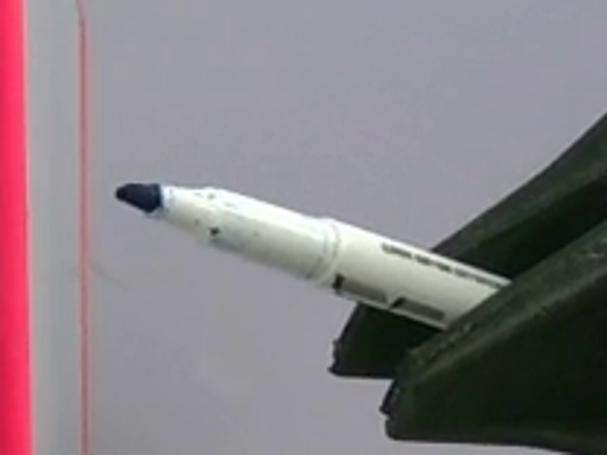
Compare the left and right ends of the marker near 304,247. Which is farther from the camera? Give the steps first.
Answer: Ends: right 495,308; left 118,188
Axis, left to right (right, down, forward): (0.74, 0.26, 0.62)
Result: right
